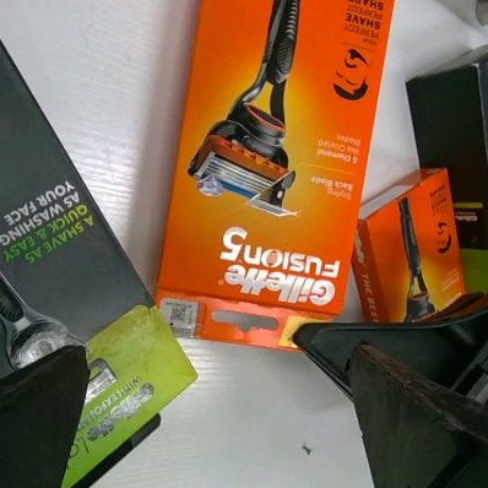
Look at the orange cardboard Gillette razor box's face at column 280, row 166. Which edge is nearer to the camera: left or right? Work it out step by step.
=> Normal (right, down, forward): [0.21, 0.03, -0.98]
Result: left
